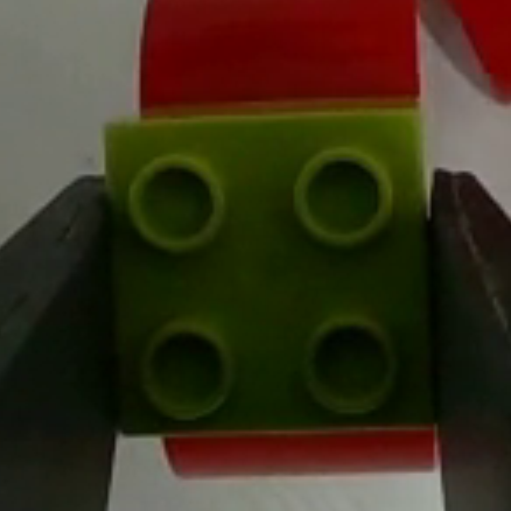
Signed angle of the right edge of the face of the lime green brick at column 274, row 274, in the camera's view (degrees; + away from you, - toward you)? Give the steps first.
Normal (right, down, forward): [-0.11, 0.09, -0.99]
Result: -5
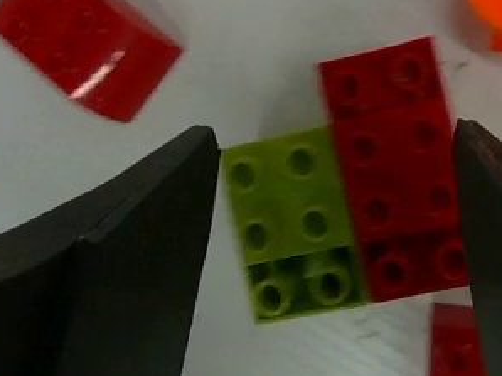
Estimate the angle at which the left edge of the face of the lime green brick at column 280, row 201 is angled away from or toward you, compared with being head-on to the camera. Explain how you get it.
Normal (right, down, forward): [-0.32, 0.14, -0.94]
Result: 16 degrees away
